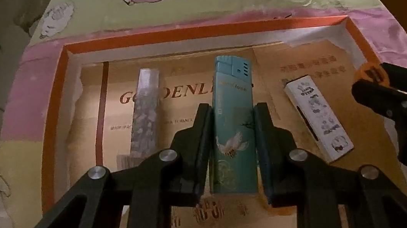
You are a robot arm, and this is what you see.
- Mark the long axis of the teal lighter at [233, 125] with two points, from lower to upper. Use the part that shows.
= [235, 194] and [231, 55]
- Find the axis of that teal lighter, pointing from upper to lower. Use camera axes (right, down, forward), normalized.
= (-0.03, 0.95, -0.32)
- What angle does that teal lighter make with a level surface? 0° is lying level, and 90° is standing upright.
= 7 deg
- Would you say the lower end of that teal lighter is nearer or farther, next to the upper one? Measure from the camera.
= nearer
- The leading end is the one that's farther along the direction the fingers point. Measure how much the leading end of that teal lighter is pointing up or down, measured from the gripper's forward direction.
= up by 40 deg
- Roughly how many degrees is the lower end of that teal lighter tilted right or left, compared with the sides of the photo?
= right by 2 deg
